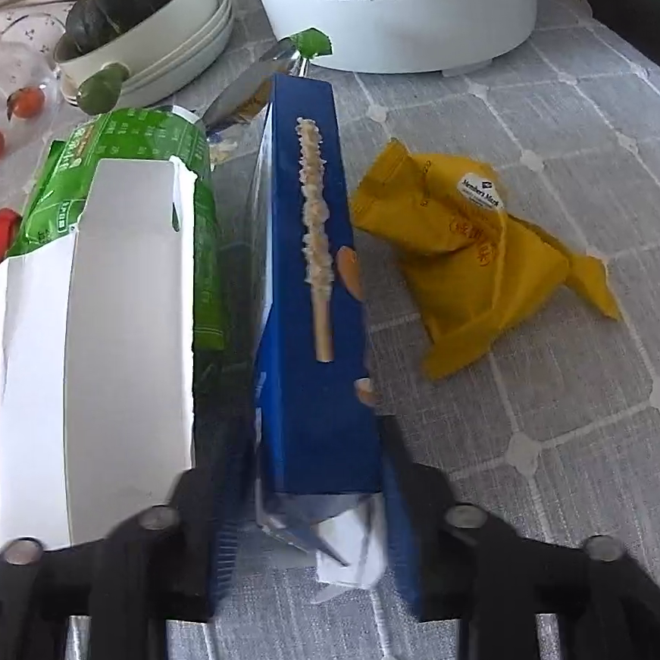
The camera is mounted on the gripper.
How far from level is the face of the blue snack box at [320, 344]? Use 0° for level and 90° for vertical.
25°
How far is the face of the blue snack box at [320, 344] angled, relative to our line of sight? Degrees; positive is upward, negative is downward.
24
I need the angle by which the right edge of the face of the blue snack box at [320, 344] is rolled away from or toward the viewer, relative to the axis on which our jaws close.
12° away
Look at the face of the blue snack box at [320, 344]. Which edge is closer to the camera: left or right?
left
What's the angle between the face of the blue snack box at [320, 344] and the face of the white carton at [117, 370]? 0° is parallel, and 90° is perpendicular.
8°
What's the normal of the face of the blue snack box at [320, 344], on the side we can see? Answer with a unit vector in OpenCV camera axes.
(0.24, -0.43, -0.87)
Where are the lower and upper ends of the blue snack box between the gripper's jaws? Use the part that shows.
[322, 495] and [299, 73]
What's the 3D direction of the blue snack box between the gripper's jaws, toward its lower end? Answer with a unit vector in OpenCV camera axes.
(0.07, 0.90, -0.43)
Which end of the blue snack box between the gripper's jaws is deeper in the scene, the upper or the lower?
upper
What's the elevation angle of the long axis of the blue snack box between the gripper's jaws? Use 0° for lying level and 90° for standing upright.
1°
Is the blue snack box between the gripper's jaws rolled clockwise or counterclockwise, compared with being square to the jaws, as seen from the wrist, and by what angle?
4° CCW
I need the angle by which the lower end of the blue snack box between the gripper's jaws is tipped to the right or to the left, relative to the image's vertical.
3° right
